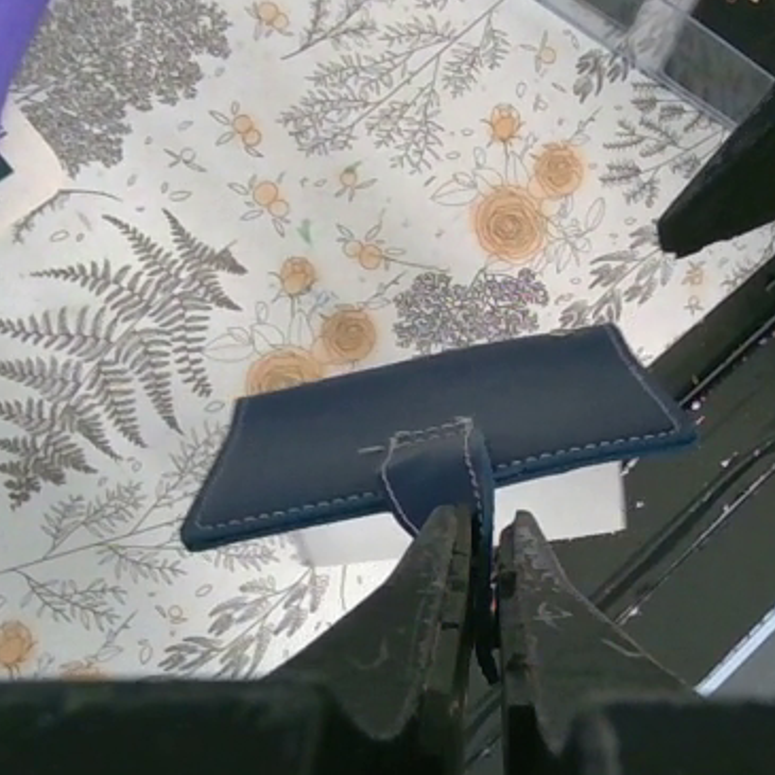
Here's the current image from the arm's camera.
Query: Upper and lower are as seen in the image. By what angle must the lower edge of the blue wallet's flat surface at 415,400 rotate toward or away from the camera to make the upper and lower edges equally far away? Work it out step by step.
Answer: Normal (right, down, forward): (-0.22, -0.91, -0.36)
Result: turn it away from the camera by 67°
